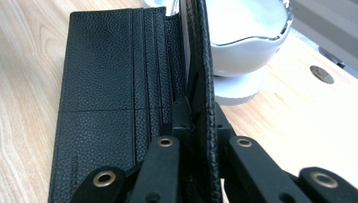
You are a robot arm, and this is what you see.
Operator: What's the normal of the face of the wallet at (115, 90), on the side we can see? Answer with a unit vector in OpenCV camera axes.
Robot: (0.07, -0.31, -0.95)
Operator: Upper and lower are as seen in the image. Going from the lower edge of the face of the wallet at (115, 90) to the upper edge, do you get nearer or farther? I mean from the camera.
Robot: Farther.
